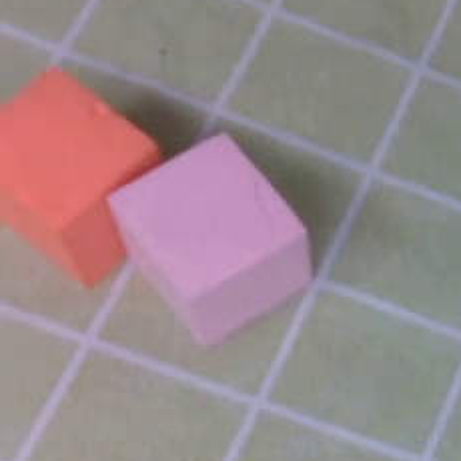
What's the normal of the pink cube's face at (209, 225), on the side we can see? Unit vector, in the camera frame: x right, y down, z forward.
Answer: x=-0.08, y=-0.39, z=-0.92
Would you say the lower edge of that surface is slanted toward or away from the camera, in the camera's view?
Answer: toward
